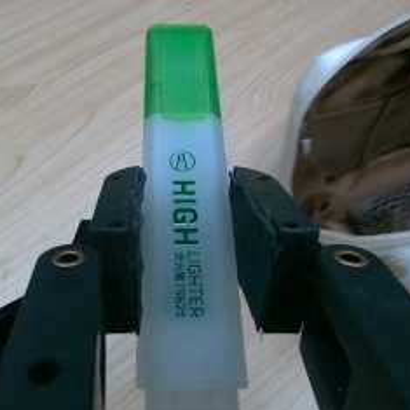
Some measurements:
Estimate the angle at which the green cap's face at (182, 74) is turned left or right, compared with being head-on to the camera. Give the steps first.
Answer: Normal (right, down, forward): (0.11, -0.38, -0.92)
Result: Right by 4 deg.
